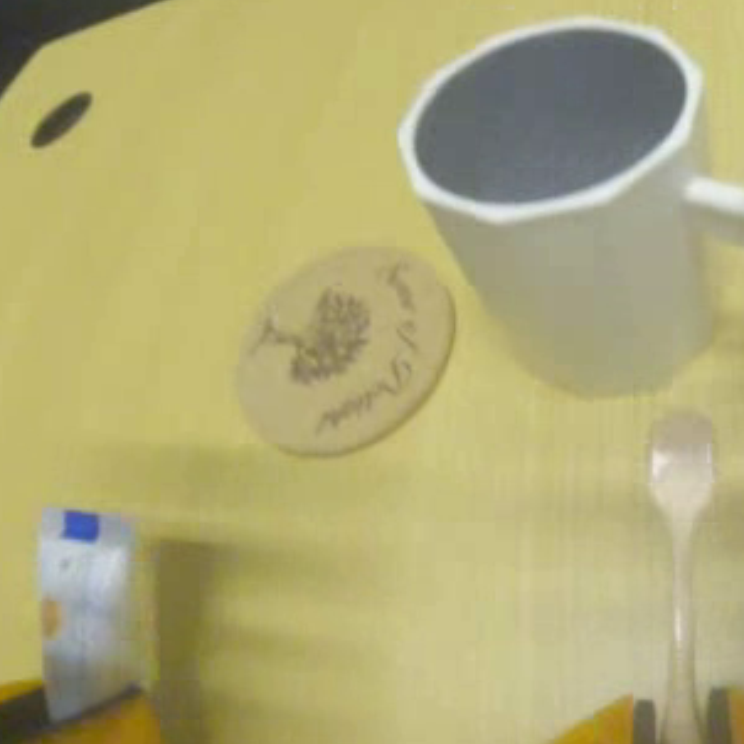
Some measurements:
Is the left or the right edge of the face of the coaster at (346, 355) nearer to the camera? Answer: The right edge.
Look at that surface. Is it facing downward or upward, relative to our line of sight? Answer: Upward.
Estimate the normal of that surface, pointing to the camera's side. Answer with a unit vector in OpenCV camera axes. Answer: x=-0.41, y=-0.45, z=-0.79
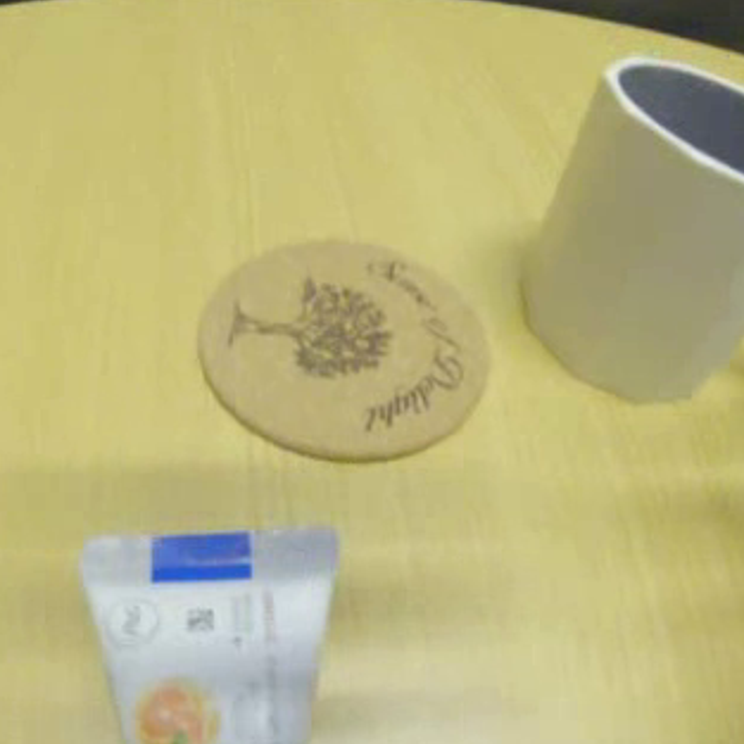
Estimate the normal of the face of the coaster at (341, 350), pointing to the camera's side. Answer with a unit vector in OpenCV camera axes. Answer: x=0.15, y=-0.62, z=-0.77
